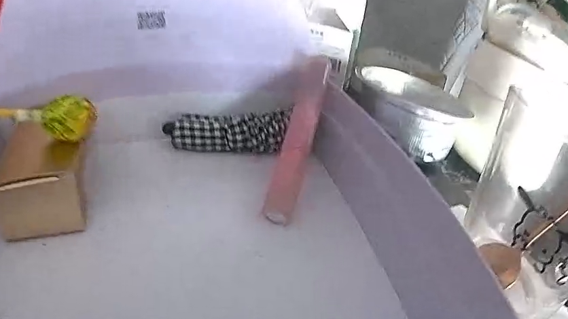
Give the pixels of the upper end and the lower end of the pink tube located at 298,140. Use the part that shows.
319,58 and 274,223
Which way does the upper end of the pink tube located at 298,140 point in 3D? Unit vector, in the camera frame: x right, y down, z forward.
[0.24, -0.79, 0.57]
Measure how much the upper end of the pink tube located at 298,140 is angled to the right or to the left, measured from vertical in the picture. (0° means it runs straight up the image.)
15° to the right
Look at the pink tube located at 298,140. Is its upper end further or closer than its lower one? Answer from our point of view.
further
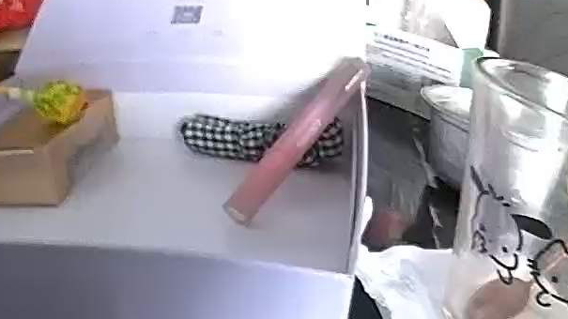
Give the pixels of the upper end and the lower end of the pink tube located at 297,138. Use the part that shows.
362,60 and 233,218
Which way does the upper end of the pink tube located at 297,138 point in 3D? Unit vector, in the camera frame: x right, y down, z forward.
[0.52, -0.67, 0.53]
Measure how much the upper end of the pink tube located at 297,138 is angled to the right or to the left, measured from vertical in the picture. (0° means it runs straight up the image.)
39° to the right
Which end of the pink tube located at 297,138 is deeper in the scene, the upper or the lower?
the upper end
